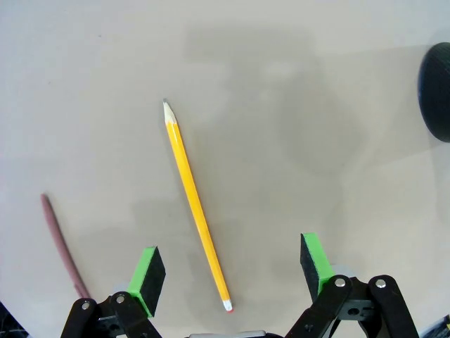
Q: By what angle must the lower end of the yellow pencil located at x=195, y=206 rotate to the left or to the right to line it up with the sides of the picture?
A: Turn it 17 degrees to the left
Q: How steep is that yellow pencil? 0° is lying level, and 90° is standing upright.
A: 0 degrees
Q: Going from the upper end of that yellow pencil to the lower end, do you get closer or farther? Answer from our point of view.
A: Farther
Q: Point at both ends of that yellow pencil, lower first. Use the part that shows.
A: x=230, y=312 and x=165, y=99
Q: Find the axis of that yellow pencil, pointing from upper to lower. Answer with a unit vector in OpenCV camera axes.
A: [0.23, 0.93, 0.29]
